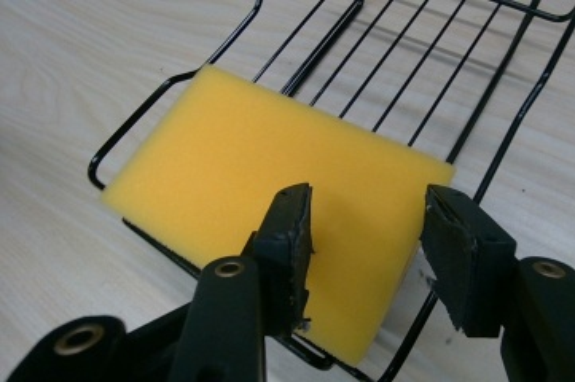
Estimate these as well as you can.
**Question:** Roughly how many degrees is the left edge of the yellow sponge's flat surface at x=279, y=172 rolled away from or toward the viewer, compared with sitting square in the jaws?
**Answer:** 5 degrees away from the viewer

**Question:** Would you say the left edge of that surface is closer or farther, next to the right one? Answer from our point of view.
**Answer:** farther

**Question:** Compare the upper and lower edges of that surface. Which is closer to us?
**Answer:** the lower edge

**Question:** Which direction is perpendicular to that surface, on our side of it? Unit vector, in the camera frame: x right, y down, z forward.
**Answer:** [-0.21, -0.32, -0.92]

